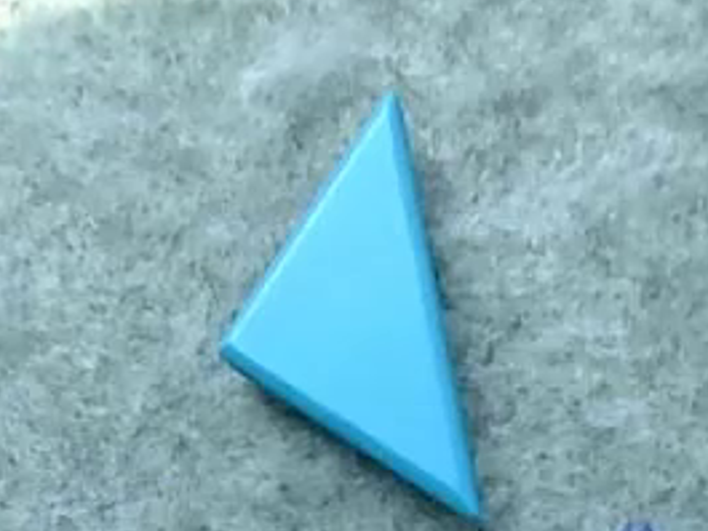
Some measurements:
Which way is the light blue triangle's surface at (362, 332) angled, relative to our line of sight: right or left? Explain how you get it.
Normal (right, down, forward): [-0.20, -0.34, -0.92]
Result: left
